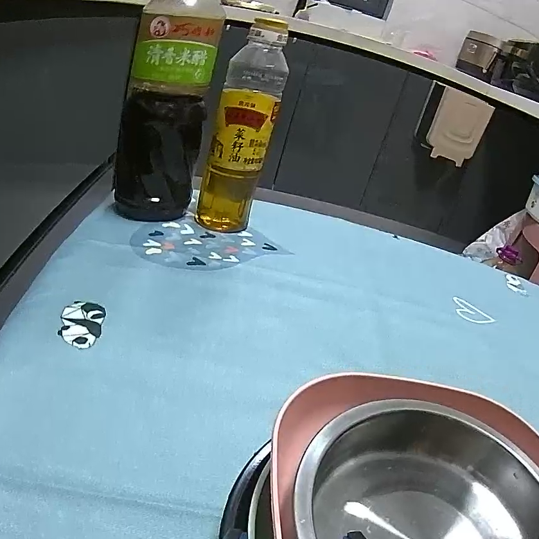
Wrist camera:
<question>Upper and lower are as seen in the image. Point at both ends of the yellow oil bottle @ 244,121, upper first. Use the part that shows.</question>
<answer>273,13 and 219,232</answer>
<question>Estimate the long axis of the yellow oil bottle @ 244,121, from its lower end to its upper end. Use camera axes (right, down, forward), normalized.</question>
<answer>x=0.22, y=-0.88, z=-0.43</answer>
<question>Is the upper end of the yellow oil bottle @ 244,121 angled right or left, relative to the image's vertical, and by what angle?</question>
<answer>Right by 14°.</answer>
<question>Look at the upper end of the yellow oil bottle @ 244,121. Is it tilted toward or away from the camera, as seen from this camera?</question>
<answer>Toward.</answer>
